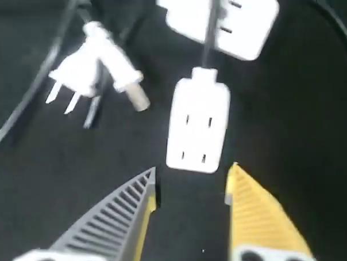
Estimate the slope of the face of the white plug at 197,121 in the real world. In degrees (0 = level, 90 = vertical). 4°.
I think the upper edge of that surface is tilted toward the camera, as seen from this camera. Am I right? Yep.
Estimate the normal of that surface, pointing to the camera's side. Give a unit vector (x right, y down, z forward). (-0.11, 0.19, -0.98)
